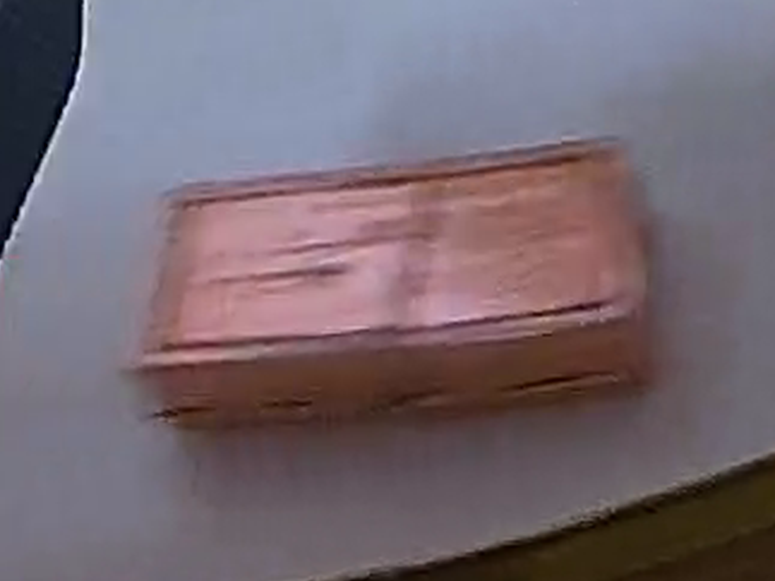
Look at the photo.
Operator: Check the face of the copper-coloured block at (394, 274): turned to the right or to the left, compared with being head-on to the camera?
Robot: To the left
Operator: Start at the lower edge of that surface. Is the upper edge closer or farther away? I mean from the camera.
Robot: Farther away
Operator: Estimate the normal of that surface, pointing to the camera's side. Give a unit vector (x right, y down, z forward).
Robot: (-0.23, -0.64, -0.73)
